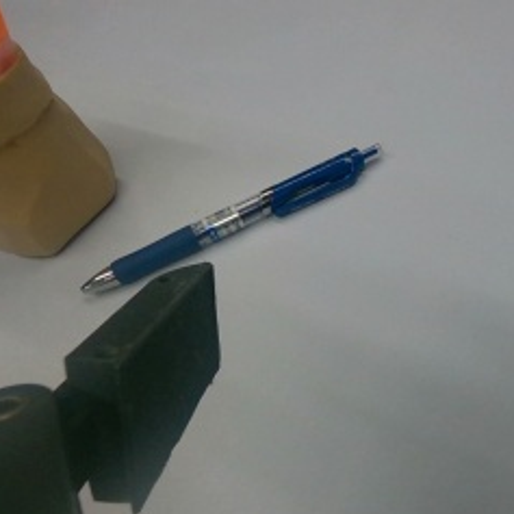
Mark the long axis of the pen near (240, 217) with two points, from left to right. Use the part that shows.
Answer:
(81, 289) and (382, 153)
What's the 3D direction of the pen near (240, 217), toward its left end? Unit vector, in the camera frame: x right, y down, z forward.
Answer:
x=-0.90, y=0.43, z=0.01
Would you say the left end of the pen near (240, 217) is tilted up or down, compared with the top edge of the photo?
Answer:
Down.
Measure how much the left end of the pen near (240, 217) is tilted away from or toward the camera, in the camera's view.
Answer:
0°.
